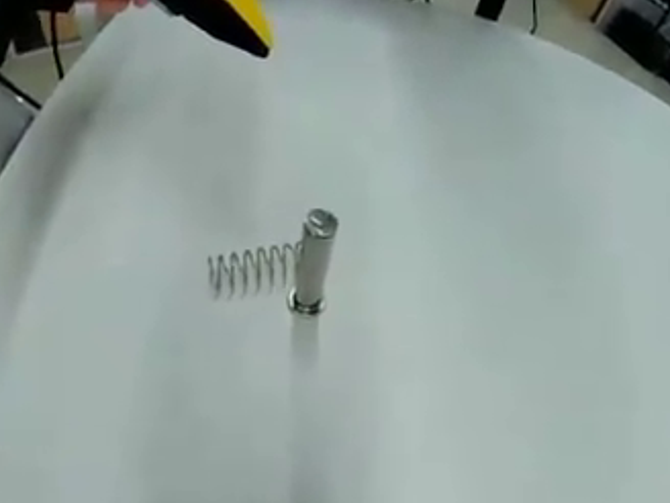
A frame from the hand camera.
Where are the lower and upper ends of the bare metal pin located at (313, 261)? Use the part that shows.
(304, 314) and (322, 209)
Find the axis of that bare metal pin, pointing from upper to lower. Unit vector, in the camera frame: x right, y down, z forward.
[-0.14, 0.59, 0.80]
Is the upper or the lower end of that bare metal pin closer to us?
the upper end
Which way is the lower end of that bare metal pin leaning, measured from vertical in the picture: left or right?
left
